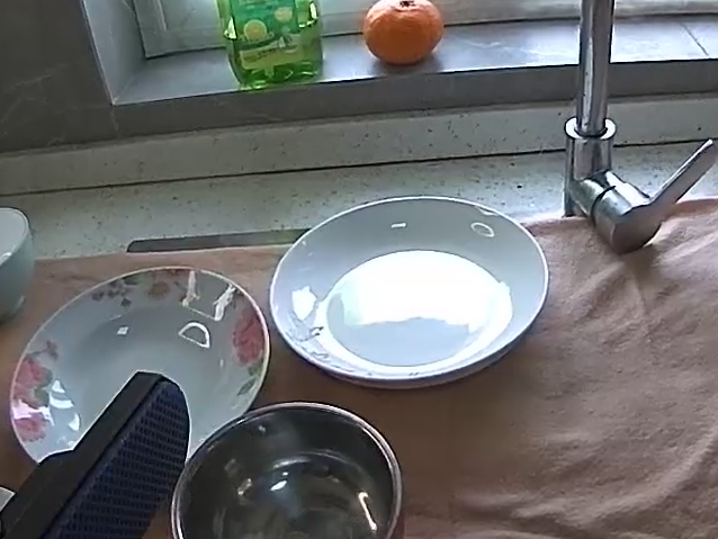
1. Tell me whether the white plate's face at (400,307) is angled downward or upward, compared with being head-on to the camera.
up
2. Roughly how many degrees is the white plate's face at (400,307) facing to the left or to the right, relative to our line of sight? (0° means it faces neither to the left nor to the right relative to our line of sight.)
10° left
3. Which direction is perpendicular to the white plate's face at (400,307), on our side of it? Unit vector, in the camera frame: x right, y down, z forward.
(-0.15, -0.76, -0.63)
